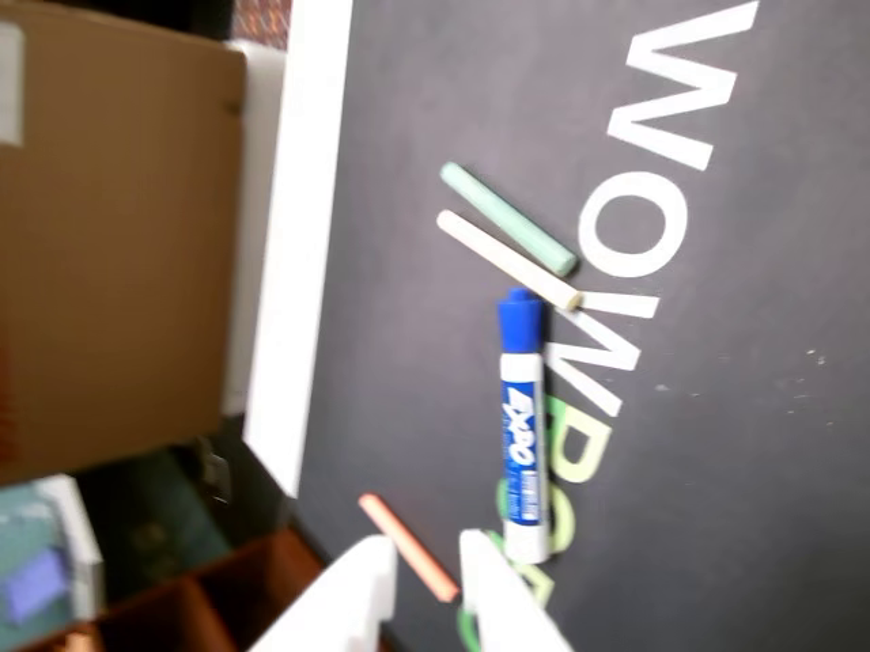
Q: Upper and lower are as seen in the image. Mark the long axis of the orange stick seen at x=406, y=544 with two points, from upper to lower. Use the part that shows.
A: x=364, y=494 and x=453, y=598
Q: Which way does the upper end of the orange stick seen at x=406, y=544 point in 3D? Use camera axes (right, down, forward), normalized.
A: [-0.67, -0.46, 0.59]
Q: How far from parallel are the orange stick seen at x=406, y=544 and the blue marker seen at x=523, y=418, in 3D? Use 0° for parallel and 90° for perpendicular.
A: 63 degrees
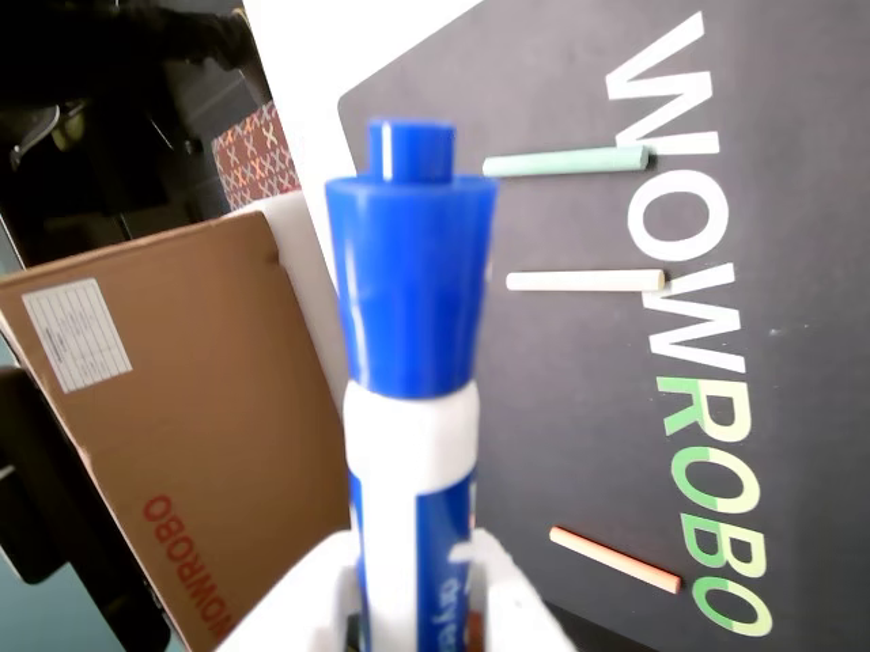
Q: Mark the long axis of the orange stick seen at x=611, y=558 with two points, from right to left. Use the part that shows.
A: x=679, y=586 and x=549, y=532
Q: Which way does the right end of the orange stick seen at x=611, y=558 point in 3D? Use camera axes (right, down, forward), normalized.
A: [0.72, 0.07, -0.69]
